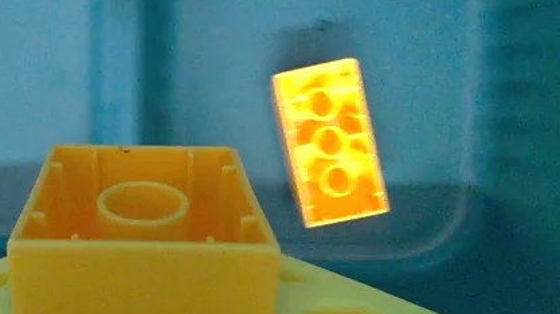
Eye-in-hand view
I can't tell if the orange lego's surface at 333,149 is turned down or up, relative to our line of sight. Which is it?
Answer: Down.
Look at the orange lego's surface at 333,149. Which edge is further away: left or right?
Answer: Right.
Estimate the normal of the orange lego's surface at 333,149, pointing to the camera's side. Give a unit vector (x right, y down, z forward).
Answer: [0.15, 0.16, -0.98]
